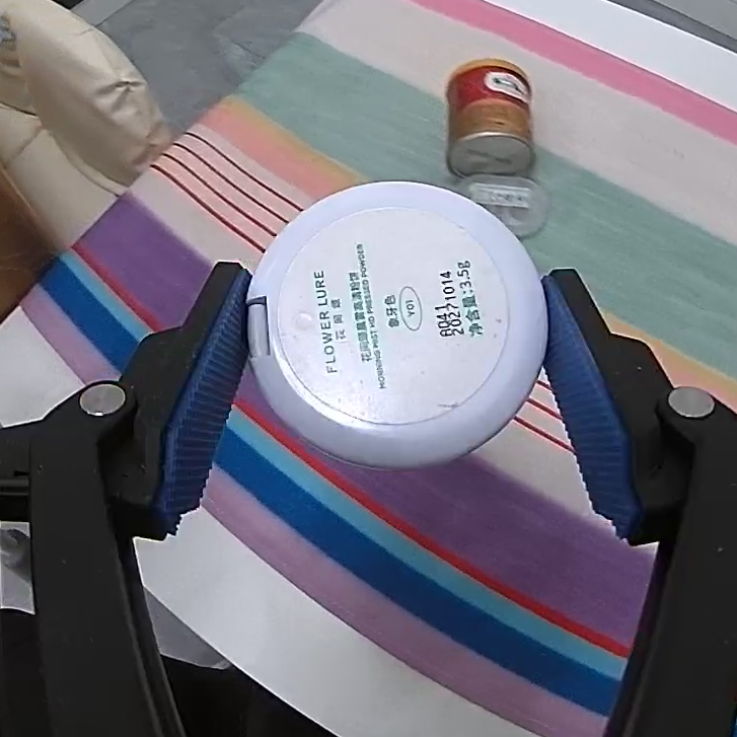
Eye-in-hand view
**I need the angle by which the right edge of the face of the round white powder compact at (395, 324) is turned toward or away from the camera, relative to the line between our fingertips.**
0 deg

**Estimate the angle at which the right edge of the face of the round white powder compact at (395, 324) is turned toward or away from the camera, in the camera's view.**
0 deg

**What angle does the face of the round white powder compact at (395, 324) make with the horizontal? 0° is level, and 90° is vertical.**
8 deg

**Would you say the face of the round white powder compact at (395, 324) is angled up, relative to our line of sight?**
Yes

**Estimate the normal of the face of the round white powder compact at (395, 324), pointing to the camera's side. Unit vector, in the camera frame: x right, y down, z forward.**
(-0.03, -0.18, -0.98)

